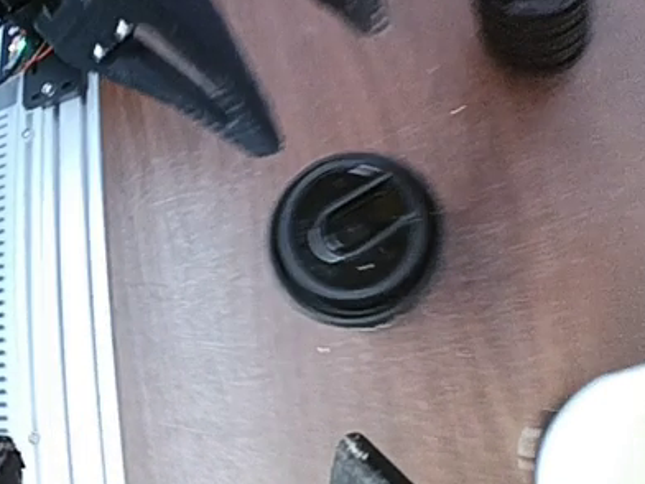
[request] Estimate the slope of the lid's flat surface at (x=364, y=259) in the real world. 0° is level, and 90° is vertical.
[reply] 8°.
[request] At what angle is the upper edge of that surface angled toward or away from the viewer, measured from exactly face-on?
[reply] 5° away.
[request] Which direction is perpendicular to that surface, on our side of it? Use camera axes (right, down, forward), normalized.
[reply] [-0.19, -0.13, -0.97]
